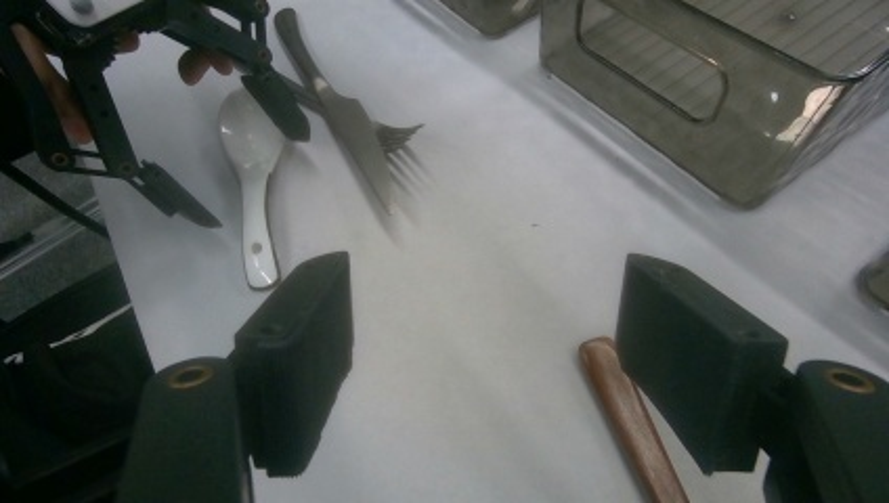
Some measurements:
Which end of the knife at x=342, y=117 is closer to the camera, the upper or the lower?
lower
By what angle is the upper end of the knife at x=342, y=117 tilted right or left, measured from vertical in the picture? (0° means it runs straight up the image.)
left by 34°
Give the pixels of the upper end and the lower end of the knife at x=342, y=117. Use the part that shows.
x=274, y=14 and x=401, y=206
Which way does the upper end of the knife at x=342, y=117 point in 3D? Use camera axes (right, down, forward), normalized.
[-0.48, -0.69, 0.54]
